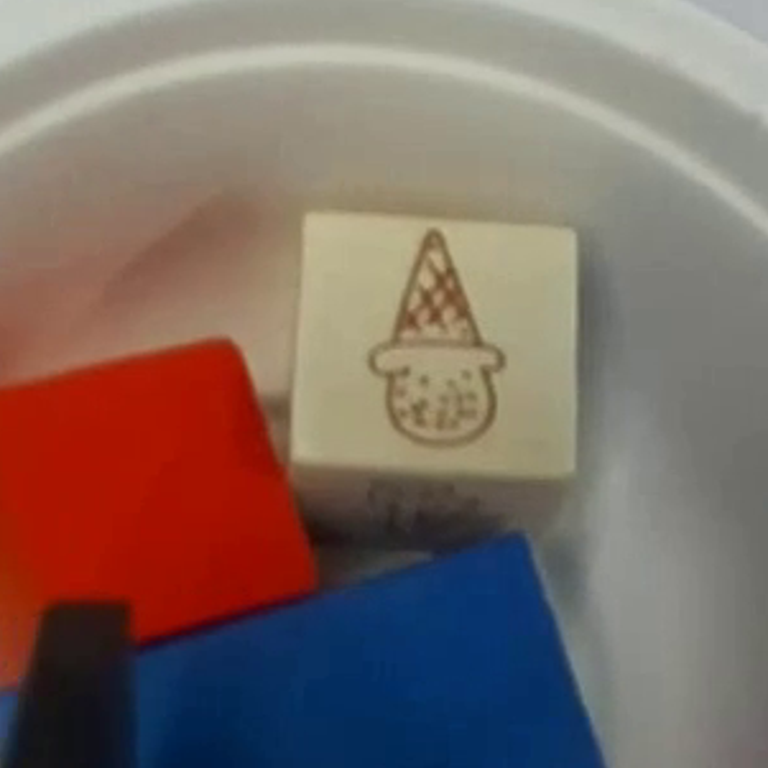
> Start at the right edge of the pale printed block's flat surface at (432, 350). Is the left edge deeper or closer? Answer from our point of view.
Closer
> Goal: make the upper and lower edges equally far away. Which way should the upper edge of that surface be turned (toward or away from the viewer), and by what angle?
Turn it 19° toward the viewer
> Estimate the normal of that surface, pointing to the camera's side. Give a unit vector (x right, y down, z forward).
[0.18, -0.31, -0.94]
